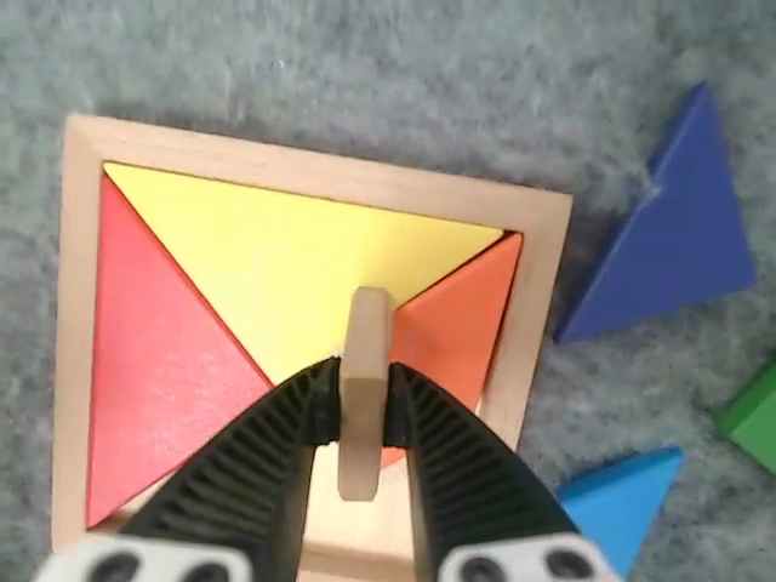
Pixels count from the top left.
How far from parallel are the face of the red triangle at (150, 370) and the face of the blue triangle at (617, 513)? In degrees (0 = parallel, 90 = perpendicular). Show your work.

Normal (right, down, forward): x=-0.07, y=0.21, z=-0.98
Other normal: x=-0.10, y=0.23, z=-0.97
Result: 2 deg

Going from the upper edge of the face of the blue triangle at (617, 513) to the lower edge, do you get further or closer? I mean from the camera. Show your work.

Normal (right, down, forward): x=-0.10, y=0.23, z=-0.97
Result: further

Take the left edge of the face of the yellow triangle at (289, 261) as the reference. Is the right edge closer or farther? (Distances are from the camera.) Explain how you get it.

Normal (right, down, forward): x=-0.08, y=0.24, z=-0.97
Result: closer

